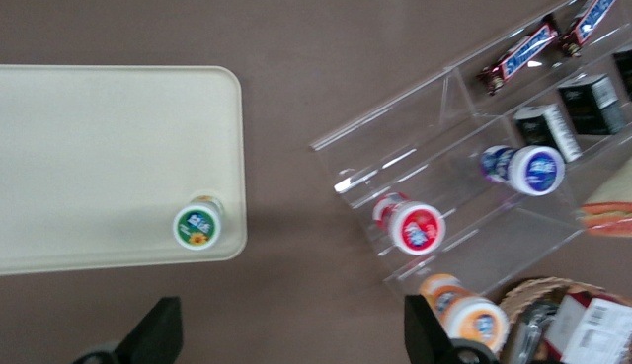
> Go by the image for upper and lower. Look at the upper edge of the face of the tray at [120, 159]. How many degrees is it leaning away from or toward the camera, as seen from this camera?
4° toward
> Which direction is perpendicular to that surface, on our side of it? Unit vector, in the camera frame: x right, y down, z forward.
x=0.14, y=0.12, z=-0.98
